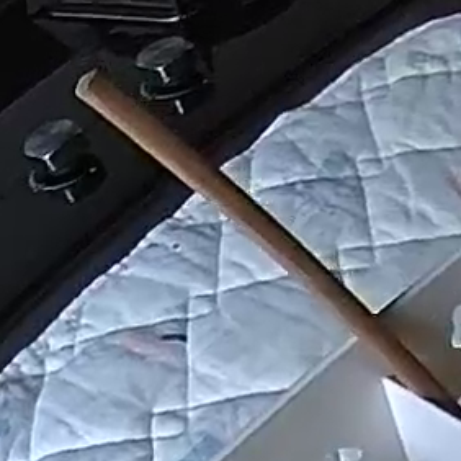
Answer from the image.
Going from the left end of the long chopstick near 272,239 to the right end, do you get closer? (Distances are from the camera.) No
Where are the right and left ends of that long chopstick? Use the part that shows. 453,414 and 81,79
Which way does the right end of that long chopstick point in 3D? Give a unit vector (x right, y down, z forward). (0.69, 0.64, 0.34)
